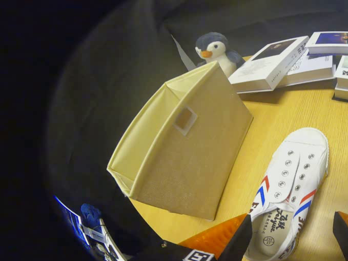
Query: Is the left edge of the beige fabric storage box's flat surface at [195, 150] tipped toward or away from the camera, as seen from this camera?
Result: toward
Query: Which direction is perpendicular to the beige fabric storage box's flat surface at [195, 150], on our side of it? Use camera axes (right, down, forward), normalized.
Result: [0.55, 0.03, -0.84]
